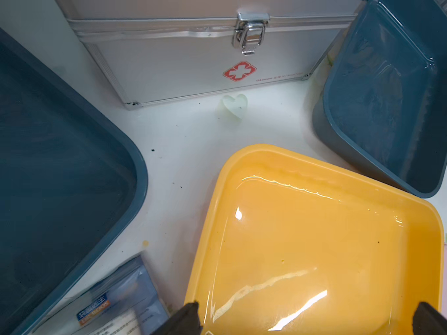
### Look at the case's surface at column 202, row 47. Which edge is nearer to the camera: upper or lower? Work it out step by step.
Normal (right, down, forward): (0.33, 0.93, -0.14)
Result: The upper edge

